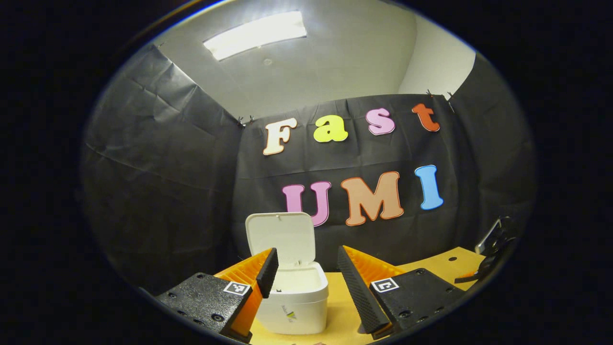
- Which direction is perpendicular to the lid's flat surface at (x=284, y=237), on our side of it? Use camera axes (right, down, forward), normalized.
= (0.01, -0.10, -0.99)
